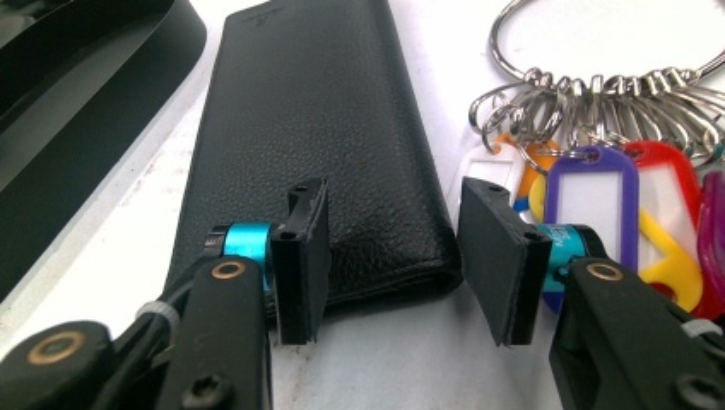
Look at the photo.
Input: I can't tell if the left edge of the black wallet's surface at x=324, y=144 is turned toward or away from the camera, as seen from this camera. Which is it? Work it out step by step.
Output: Normal (right, down, forward): [-0.27, -0.53, -0.80]
Result: Away from the camera
